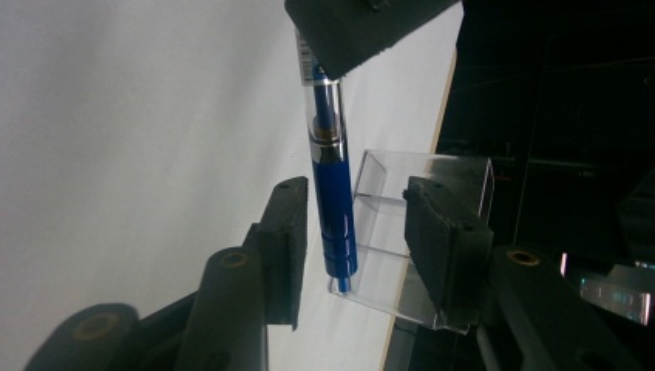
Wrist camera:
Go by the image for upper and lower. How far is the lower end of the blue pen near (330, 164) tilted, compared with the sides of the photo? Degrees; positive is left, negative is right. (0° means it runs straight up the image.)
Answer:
-7
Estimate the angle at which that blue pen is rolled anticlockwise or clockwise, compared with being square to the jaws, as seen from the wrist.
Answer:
anticlockwise by 8 deg
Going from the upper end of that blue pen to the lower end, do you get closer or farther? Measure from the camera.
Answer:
farther
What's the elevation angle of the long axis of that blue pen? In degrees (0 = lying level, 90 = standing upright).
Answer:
2 deg
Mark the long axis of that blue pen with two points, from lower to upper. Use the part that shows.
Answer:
(346, 291) and (312, 31)
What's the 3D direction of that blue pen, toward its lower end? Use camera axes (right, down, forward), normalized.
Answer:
x=0.13, y=0.92, z=0.36
